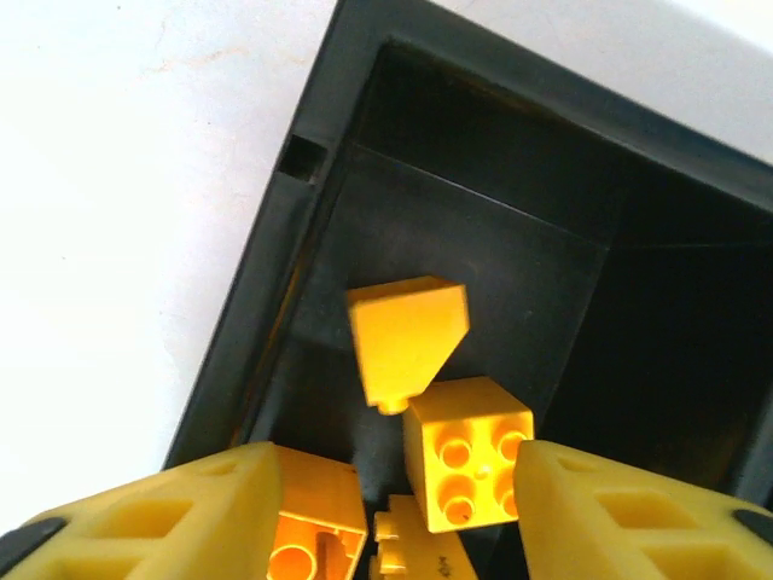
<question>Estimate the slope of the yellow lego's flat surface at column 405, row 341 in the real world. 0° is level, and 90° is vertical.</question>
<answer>2°</answer>
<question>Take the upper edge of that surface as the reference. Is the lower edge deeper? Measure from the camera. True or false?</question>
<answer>True</answer>
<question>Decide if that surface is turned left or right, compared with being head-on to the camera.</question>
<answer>Right</answer>
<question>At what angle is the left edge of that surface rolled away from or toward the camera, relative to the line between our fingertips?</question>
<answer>7° toward the camera</answer>
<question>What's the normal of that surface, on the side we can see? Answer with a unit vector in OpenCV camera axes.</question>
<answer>(0.10, 0.09, -0.99)</answer>
